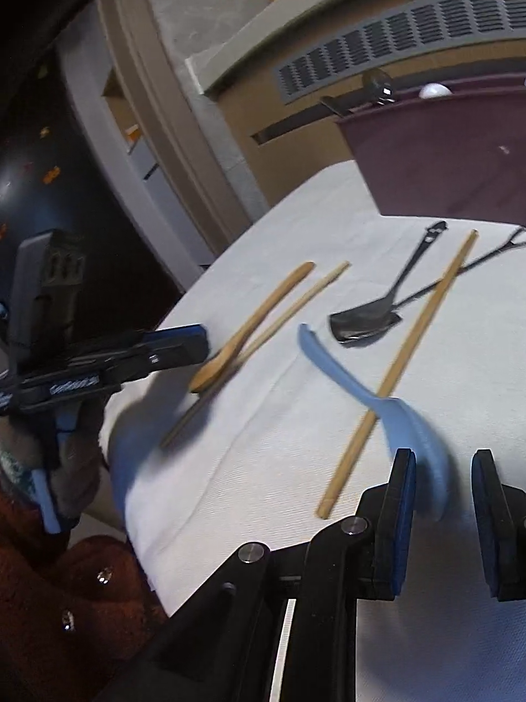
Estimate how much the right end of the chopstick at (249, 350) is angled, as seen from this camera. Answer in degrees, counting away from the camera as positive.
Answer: -4
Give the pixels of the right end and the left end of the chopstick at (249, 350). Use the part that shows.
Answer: (349, 262) and (162, 449)
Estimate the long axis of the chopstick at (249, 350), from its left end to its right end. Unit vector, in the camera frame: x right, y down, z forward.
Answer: x=0.73, y=-0.68, z=-0.03
